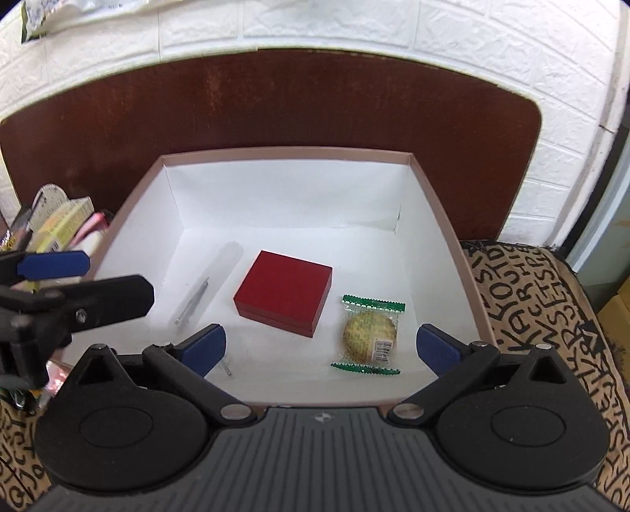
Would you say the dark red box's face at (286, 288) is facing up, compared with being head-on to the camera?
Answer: Yes
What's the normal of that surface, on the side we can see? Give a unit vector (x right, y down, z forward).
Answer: x=-0.01, y=-0.64, z=-0.77
